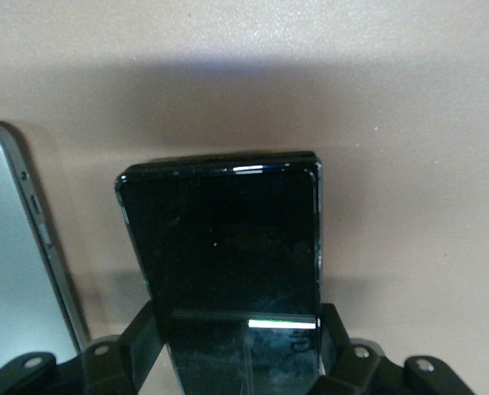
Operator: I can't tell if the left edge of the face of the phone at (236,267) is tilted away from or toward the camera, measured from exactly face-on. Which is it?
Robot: away
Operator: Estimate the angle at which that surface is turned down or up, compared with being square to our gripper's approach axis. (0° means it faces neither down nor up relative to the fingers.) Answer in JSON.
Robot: {"direction": "down", "degrees": 17}
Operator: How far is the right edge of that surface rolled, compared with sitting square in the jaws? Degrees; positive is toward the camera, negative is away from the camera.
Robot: 3
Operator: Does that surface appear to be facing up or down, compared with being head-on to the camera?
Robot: down
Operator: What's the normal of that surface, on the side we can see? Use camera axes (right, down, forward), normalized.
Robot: [-0.10, 0.39, -0.91]
